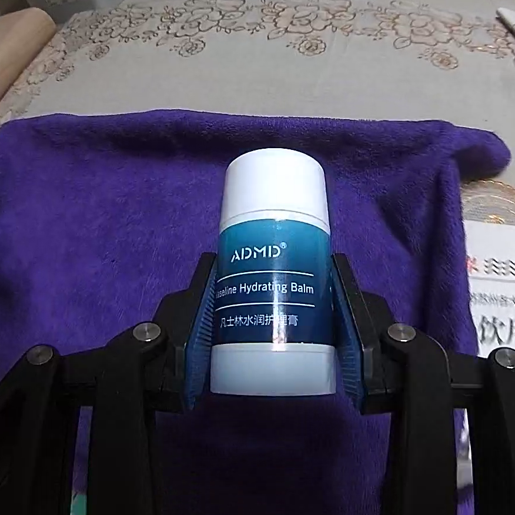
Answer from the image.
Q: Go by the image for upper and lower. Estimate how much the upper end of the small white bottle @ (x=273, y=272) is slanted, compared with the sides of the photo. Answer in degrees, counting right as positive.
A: 2
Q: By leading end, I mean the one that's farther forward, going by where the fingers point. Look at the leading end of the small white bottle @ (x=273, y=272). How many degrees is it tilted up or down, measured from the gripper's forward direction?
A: up by 42°
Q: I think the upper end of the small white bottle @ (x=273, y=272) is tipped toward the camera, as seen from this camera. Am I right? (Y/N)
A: N
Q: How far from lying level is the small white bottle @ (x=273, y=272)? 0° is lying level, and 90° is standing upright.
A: 2°
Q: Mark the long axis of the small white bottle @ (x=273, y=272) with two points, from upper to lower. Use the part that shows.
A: (x=277, y=148) and (x=268, y=395)
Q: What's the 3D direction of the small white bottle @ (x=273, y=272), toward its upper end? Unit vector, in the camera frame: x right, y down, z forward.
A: (0.05, -0.94, 0.34)
